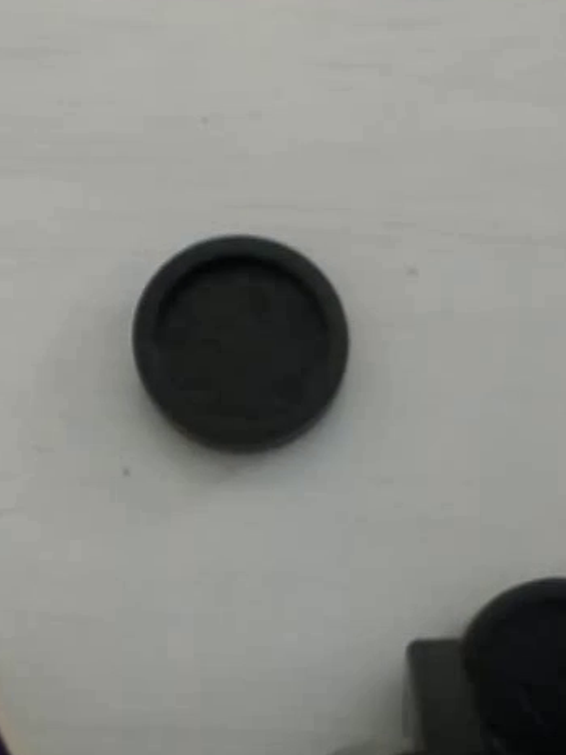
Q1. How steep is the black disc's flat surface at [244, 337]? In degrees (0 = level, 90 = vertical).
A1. 0 degrees

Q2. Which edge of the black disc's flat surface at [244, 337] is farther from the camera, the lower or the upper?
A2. upper

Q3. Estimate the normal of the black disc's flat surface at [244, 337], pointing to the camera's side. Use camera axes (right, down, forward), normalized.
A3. x=0.02, y=-0.29, z=-0.96

